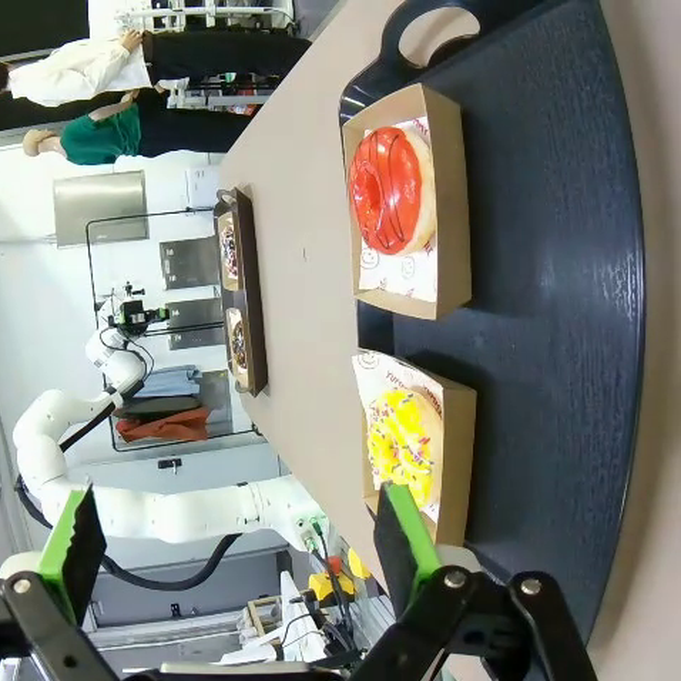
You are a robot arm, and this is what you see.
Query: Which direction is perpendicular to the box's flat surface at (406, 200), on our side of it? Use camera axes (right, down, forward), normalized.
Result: (-0.87, 0.15, -0.46)
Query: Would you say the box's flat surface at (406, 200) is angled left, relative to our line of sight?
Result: yes
